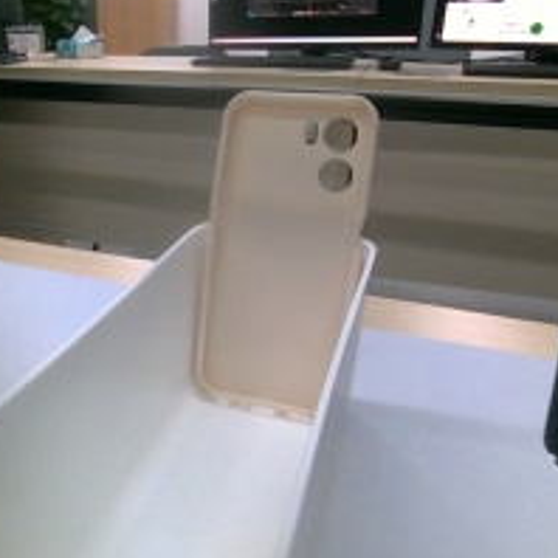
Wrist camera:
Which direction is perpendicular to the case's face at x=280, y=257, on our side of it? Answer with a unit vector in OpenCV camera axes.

x=-0.17, y=0.06, z=-0.98

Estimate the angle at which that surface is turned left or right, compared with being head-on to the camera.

10 degrees left

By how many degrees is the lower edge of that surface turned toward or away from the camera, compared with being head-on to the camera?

1 degree away

